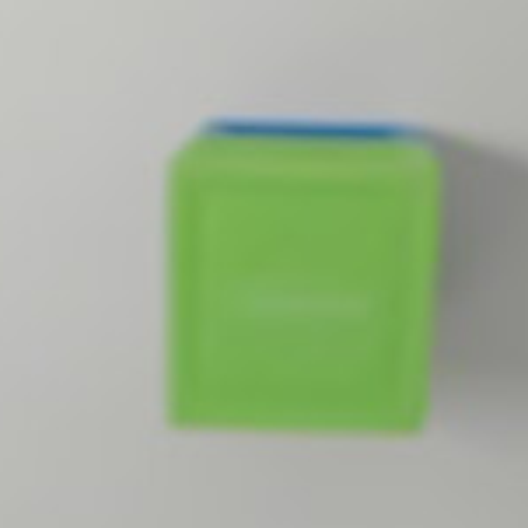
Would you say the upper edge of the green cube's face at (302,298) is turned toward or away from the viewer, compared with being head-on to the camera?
toward
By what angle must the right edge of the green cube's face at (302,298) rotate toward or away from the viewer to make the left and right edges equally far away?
turn it toward the viewer by 1°
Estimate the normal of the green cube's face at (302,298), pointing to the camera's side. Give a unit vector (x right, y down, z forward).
(0.00, 0.13, -0.99)
